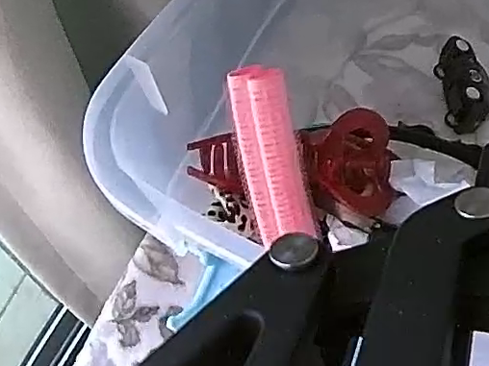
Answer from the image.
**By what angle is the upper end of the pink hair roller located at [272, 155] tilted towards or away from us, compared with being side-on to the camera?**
towards by 9°

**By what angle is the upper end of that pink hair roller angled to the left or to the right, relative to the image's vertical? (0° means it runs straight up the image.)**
left by 12°

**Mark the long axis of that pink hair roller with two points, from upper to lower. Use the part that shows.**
[256, 65] and [293, 244]

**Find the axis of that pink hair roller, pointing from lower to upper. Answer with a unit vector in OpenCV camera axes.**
x=-0.18, y=-0.97, z=-0.19

